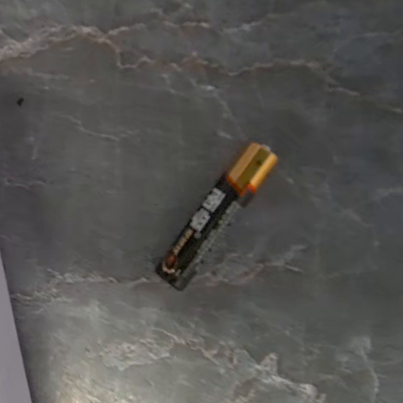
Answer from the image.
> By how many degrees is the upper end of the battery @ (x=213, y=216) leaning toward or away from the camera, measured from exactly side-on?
away by 4°
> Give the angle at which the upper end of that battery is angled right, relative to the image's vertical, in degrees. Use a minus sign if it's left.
38
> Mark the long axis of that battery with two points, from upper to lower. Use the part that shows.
(x=267, y=146) and (x=164, y=280)
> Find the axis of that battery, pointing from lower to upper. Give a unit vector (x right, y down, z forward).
x=0.60, y=-0.80, z=0.07
